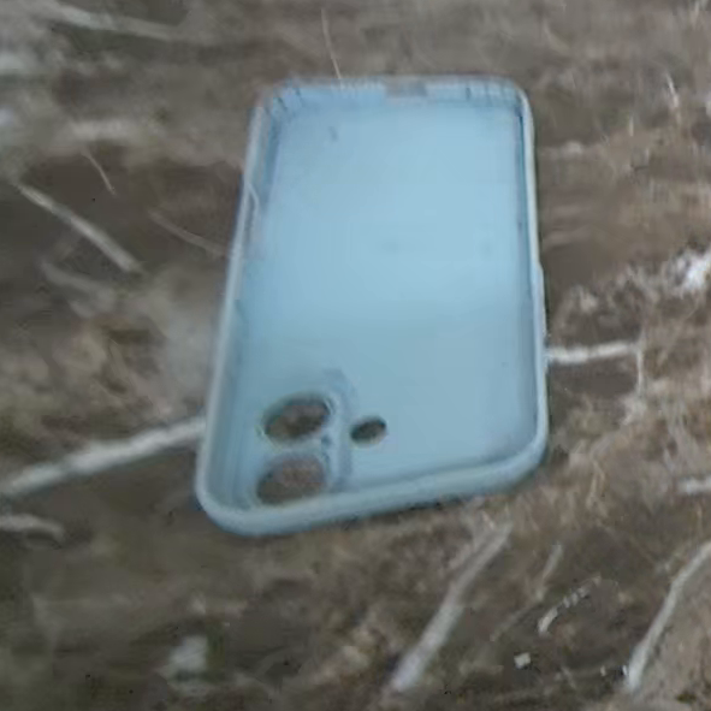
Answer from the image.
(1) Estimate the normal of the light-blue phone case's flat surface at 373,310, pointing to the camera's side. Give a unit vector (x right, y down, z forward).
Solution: (-0.24, -0.49, -0.84)
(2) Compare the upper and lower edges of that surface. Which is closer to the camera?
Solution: the lower edge
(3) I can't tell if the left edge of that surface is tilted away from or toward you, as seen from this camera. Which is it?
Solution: away
